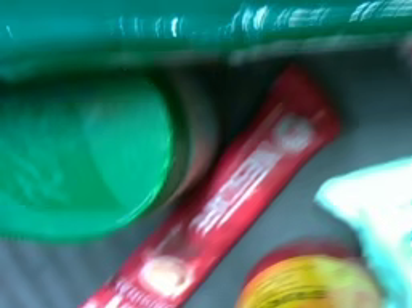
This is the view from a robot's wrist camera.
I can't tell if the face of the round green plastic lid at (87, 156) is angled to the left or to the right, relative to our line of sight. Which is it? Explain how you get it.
Normal (right, down, forward): (-0.21, 0.07, -0.97)
Result: left
